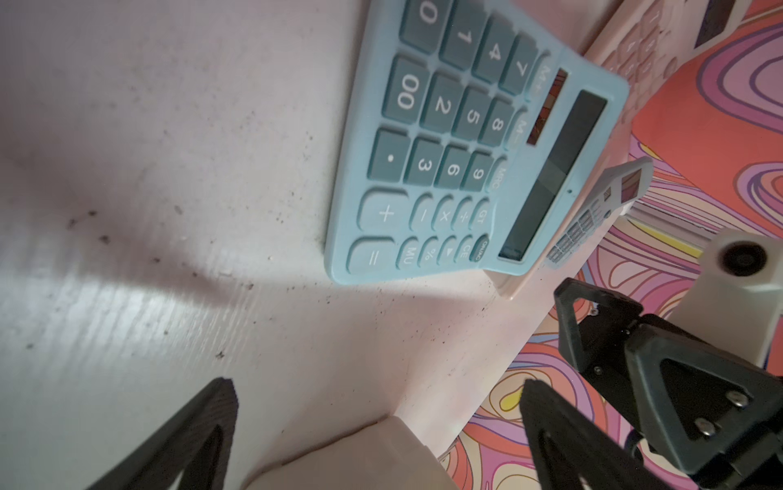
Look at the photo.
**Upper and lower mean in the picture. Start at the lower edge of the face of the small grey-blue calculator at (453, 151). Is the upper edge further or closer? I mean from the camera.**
closer

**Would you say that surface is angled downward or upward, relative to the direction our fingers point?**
down

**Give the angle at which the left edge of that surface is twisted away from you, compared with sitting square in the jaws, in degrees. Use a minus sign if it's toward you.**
-29

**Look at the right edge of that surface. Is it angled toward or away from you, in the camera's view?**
away

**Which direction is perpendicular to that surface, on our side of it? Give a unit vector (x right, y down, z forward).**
x=0.48, y=0.52, z=-0.71

